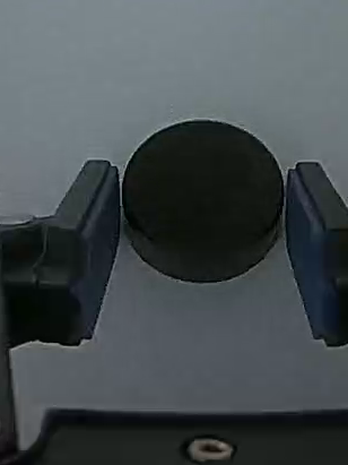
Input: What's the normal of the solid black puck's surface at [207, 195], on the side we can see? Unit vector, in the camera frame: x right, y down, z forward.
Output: x=-0.02, y=-0.40, z=-0.92
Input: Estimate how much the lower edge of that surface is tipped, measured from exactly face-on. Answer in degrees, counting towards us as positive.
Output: 26
